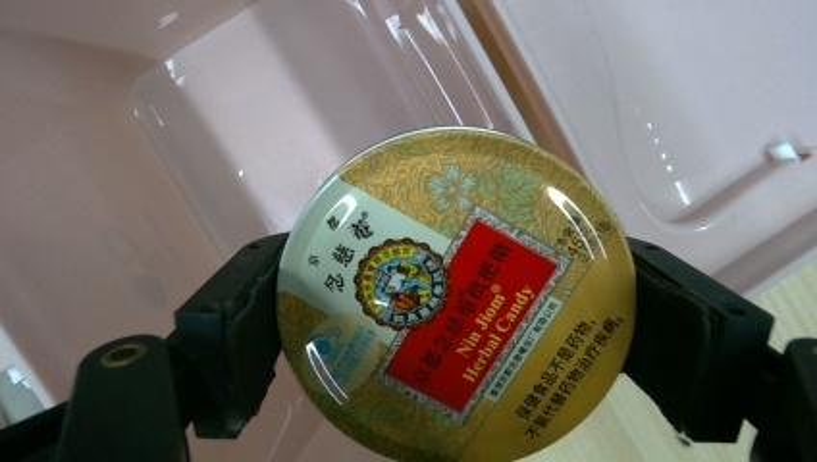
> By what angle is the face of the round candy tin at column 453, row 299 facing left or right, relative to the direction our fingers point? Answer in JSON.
{"direction": "left", "degrees": 3}
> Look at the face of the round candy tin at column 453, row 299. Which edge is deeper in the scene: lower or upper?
the lower edge
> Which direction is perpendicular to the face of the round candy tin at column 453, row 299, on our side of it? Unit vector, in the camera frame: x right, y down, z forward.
x=-0.05, y=0.17, z=-0.98
